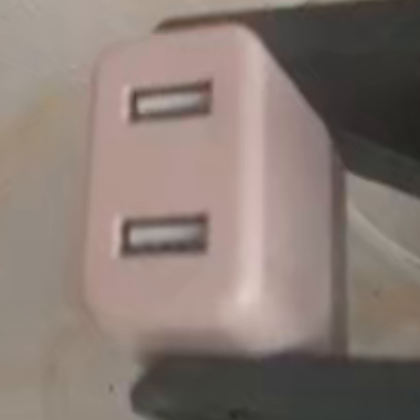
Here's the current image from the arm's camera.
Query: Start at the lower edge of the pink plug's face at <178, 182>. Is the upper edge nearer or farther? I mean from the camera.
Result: Farther.
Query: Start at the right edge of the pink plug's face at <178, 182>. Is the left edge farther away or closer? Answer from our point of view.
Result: Farther away.
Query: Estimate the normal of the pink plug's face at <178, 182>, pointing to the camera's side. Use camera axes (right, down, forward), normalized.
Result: x=-0.36, y=-0.33, z=-0.87
